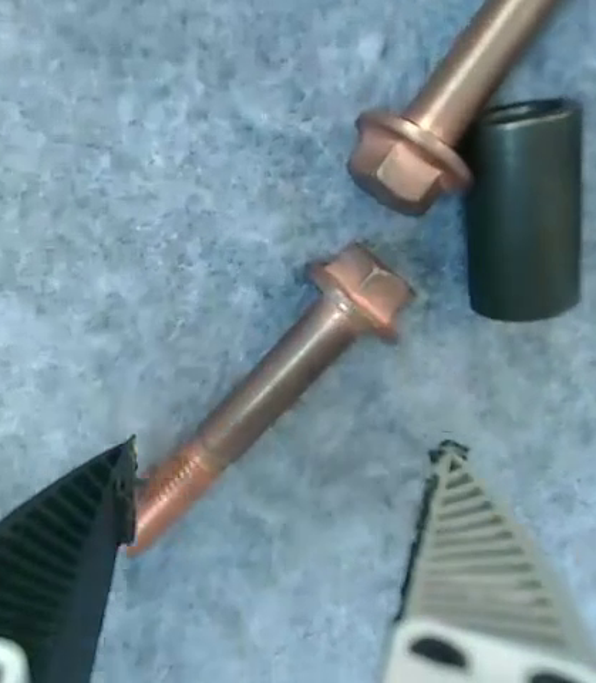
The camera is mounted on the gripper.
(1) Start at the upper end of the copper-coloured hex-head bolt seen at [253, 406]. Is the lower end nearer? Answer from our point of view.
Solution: no
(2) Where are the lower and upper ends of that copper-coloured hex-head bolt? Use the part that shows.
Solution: [120, 545] and [387, 266]
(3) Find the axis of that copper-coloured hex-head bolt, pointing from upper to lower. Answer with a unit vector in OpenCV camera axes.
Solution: (-0.66, 0.71, 0.24)
